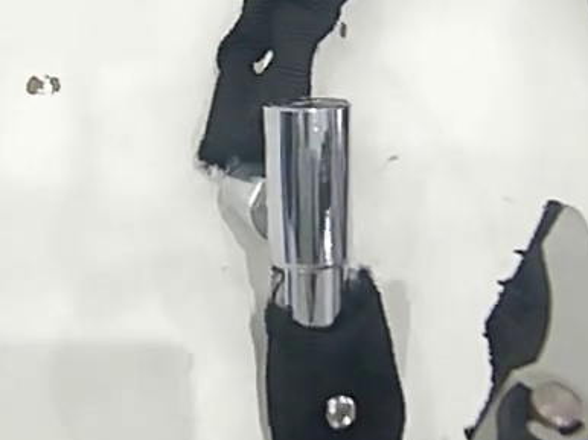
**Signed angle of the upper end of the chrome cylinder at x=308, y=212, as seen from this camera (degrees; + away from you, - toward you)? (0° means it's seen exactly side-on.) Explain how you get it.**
Ends: upper x=303, y=99; lower x=312, y=326
Axis, lower to upper (right, down, forward): x=-0.04, y=-0.97, z=-0.23
Result: -13

